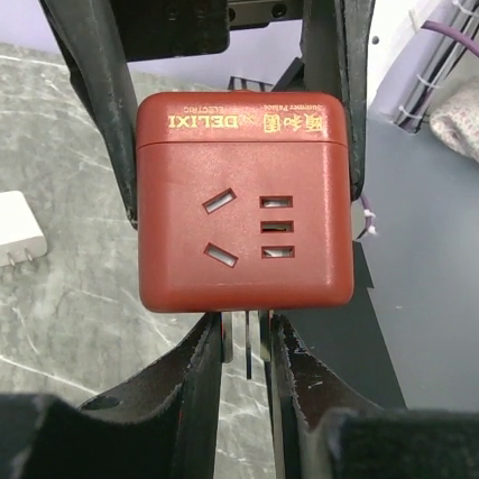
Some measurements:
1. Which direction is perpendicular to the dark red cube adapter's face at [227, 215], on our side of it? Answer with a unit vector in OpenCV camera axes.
[-0.02, -0.09, -1.00]
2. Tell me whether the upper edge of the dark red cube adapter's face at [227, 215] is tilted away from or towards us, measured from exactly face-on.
Away.
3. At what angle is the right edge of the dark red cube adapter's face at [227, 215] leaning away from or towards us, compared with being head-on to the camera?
Towards by 3°.
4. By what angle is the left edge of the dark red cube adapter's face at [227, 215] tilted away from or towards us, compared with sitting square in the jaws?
Towards by 3°.
